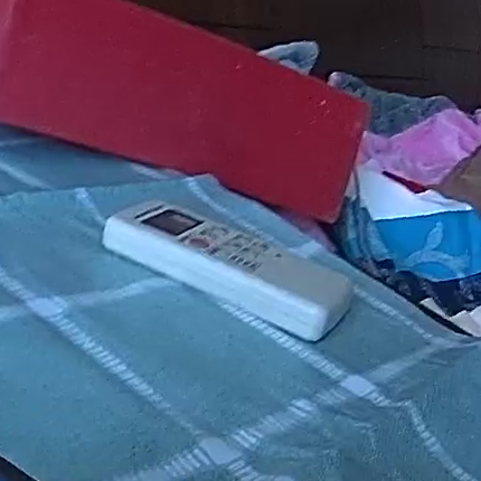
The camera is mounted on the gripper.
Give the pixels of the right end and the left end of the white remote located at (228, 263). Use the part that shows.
(344, 317) and (109, 212)
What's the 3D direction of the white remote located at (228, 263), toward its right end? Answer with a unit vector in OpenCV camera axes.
x=0.89, y=0.35, z=-0.31
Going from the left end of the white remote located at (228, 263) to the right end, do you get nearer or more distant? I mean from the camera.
nearer
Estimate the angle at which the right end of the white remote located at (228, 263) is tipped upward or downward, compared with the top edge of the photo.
24° down
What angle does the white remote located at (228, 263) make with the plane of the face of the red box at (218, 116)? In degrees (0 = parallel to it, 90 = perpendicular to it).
56°
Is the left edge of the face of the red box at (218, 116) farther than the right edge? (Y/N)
N
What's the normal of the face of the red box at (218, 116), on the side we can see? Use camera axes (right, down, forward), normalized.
x=0.53, y=0.34, z=-0.77
